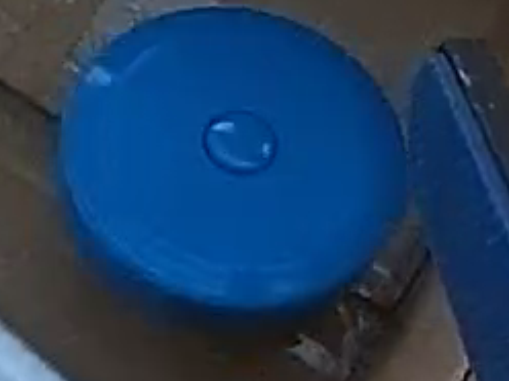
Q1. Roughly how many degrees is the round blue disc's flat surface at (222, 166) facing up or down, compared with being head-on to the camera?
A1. 9 deg up

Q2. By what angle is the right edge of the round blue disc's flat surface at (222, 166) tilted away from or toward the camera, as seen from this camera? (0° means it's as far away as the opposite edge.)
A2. 1 deg away

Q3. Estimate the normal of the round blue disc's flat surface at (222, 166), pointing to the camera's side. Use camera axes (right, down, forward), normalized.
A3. (0.04, -0.13, -0.99)

